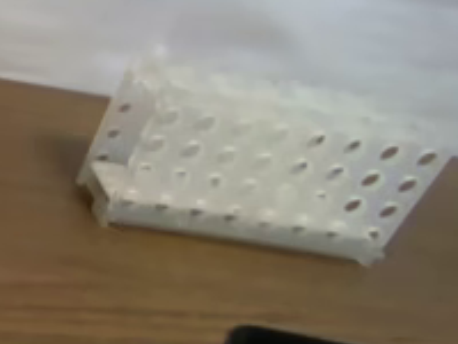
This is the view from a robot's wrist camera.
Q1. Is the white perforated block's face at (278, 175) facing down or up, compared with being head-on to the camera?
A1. down

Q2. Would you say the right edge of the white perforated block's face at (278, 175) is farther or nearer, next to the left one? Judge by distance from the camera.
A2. farther

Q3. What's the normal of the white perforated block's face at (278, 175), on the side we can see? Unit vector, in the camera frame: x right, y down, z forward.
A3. x=0.40, y=0.51, z=-0.76

